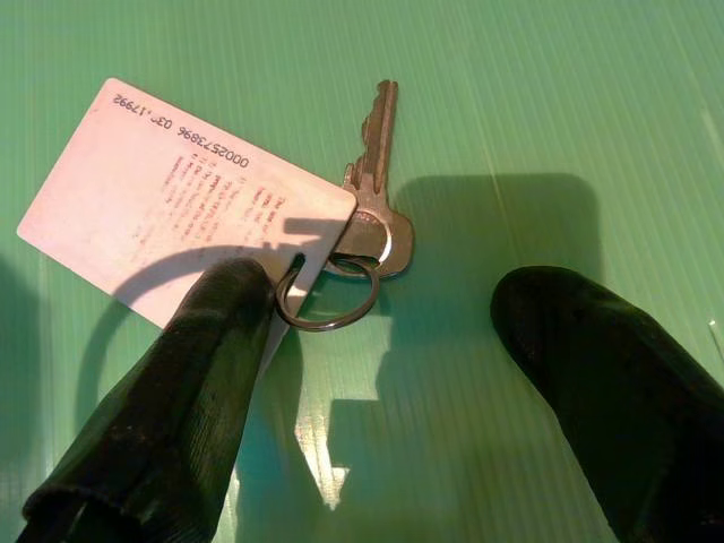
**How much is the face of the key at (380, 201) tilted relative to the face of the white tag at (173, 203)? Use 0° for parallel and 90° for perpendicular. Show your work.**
Normal (right, down, forward): (0.01, -0.31, -0.95)
Other normal: (-0.13, -0.24, -0.96)
Result: 9 degrees.

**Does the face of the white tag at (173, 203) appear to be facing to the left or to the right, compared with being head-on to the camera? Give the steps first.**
Normal (right, down, forward): (-0.13, -0.24, -0.96)
Result: Left.

